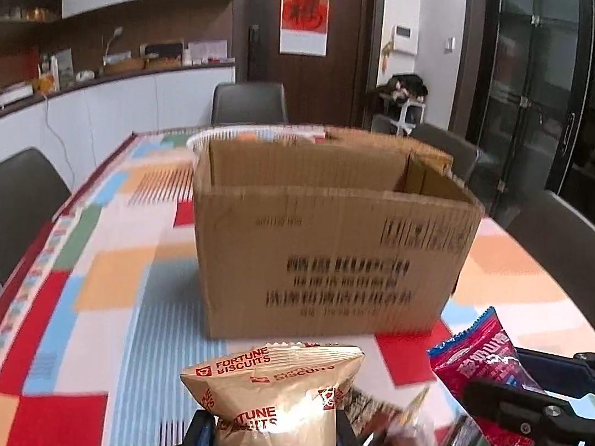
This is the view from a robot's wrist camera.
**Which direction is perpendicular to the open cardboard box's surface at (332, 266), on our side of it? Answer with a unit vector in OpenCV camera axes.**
(0.13, 0.49, -0.86)

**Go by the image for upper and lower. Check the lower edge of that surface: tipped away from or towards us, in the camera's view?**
away

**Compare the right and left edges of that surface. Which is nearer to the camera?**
left

